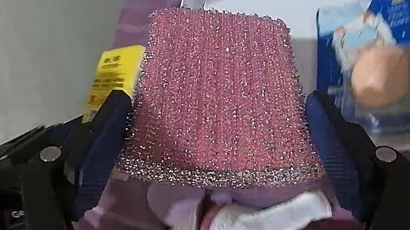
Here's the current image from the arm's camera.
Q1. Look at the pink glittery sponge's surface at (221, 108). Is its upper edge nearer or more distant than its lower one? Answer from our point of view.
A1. More distant.

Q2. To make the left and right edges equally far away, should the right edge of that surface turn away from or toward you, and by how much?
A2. Turn it toward me by 6 degrees.

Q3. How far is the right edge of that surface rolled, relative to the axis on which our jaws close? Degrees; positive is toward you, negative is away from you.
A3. -4

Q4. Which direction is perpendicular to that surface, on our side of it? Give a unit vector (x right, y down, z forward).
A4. x=0.04, y=-0.47, z=-0.88

